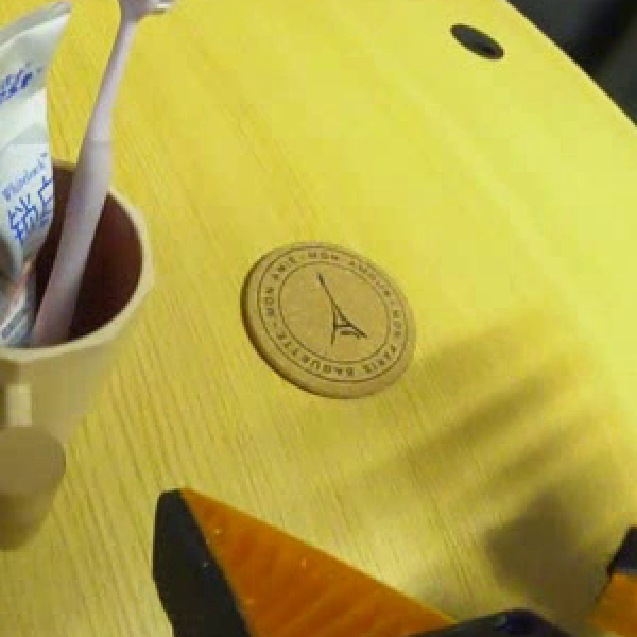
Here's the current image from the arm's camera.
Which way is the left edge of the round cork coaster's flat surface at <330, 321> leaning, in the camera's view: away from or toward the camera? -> Toward
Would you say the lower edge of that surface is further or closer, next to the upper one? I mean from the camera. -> Closer
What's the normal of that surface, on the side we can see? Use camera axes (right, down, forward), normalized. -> (0.44, -0.46, -0.77)
